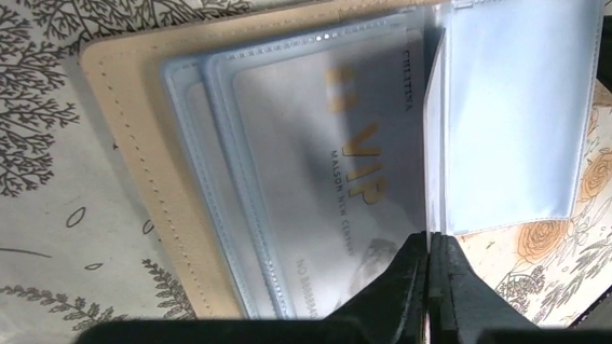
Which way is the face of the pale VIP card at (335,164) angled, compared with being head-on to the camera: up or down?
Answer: Down.
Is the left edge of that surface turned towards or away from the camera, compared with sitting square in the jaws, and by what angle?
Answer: Towards by 37 deg.
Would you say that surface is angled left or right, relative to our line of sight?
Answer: Right.
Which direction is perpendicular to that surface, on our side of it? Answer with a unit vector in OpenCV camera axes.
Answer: x=0.39, y=0.39, z=-0.84
